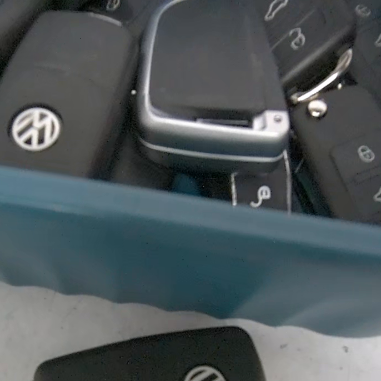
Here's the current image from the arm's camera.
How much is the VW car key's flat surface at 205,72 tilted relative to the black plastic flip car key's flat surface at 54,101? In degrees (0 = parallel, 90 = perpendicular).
2 degrees
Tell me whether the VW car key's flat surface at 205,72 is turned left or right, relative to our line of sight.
Right
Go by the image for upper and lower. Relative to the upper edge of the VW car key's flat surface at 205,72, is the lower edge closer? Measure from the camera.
Yes
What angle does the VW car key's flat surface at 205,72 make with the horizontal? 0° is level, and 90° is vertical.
2 degrees
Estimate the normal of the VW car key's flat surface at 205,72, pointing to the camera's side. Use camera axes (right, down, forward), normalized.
x=0.18, y=-0.57, z=-0.80
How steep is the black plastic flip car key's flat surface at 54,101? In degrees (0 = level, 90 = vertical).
1 degree
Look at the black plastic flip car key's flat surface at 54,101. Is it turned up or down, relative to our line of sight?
Up
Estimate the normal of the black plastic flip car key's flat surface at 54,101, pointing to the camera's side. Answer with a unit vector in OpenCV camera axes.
x=0.21, y=-0.58, z=-0.78
